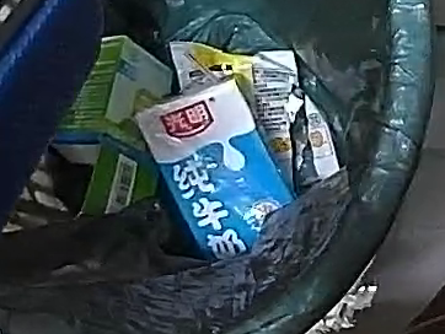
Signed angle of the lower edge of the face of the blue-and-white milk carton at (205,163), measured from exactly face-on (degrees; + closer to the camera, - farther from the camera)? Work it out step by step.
Normal (right, down, forward): (-0.31, 0.00, -0.95)
Result: 0

